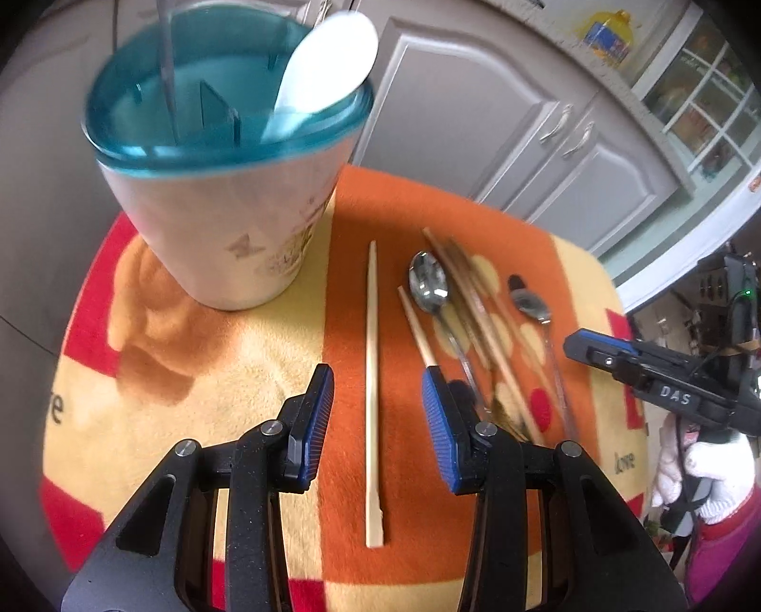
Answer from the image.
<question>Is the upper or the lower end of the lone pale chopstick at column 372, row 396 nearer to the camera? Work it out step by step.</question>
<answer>Ends: upper column 372, row 241; lower column 372, row 548
Axis, lower to upper (right, down, forward): [-0.01, -0.89, 0.46]
Result: Lower</answer>
